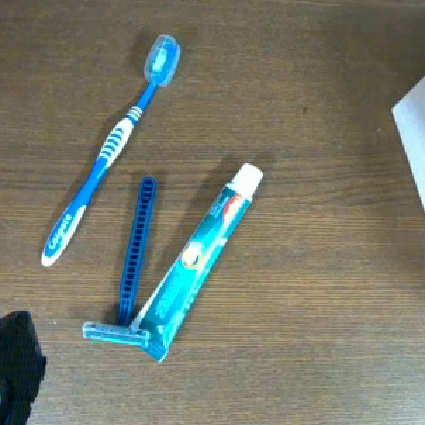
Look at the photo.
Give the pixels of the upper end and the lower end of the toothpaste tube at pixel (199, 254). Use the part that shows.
(254, 167) and (139, 349)
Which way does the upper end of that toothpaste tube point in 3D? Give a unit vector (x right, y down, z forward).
(0.53, -0.85, 0.02)
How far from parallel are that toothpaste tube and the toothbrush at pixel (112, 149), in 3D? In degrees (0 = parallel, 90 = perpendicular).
7 degrees
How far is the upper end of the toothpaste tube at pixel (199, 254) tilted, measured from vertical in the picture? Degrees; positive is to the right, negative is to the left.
32
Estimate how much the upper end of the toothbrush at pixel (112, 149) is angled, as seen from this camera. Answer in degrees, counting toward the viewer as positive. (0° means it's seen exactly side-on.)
-7
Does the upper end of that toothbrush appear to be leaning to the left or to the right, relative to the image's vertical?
right
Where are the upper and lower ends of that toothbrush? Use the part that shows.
(178, 41) and (42, 264)
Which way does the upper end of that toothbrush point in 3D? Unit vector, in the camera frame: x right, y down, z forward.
(0.47, -0.88, 0.10)
